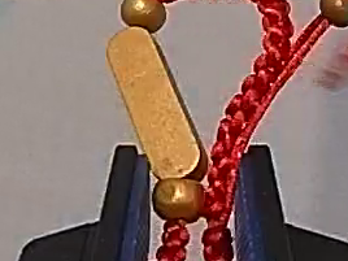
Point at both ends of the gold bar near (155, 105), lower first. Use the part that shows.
(186, 181) and (124, 27)
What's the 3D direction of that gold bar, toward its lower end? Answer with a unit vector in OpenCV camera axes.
x=0.31, y=0.76, z=-0.58
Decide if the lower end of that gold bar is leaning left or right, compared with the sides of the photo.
right
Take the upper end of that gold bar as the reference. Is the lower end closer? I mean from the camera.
yes
